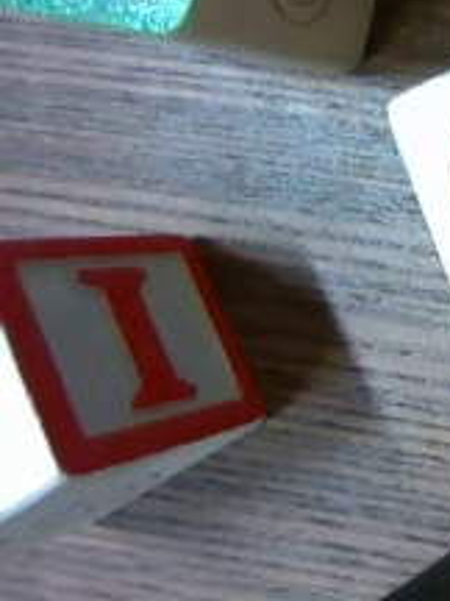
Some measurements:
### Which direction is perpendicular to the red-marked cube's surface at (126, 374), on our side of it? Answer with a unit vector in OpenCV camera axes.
(0.67, -0.42, -0.61)

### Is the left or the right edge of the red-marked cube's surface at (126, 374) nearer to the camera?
Left

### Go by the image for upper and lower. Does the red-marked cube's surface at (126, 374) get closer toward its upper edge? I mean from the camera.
Nope

